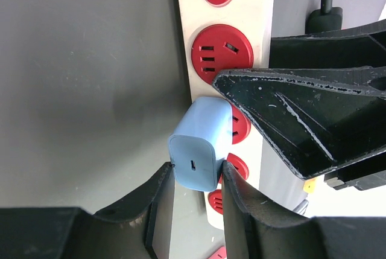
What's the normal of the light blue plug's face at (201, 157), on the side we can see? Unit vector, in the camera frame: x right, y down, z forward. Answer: [-0.27, 0.57, -0.78]
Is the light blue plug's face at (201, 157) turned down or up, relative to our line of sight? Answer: down
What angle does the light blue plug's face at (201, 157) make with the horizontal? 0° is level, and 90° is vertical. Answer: 62 degrees
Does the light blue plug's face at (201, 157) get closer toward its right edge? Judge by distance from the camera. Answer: yes
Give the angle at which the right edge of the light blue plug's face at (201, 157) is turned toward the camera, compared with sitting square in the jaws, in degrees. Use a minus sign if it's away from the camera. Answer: 14
